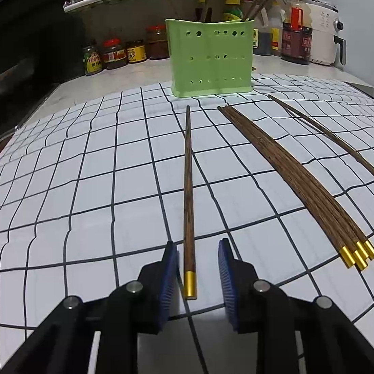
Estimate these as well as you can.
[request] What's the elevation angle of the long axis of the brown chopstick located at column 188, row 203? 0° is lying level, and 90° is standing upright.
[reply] 1°
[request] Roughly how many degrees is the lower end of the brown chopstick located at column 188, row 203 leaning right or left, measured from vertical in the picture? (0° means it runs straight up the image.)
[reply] Right by 1°
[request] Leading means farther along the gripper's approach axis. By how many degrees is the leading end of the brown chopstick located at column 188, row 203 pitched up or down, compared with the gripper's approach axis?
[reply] Up by 31°
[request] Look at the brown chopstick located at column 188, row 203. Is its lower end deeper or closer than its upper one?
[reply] Closer
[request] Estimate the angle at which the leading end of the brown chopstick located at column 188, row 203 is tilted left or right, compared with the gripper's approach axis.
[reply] Left by 2°
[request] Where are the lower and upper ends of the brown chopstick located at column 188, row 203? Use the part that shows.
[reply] column 190, row 300 and column 188, row 106
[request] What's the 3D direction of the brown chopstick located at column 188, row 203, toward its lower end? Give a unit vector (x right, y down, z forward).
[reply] (0.00, 0.69, -0.72)
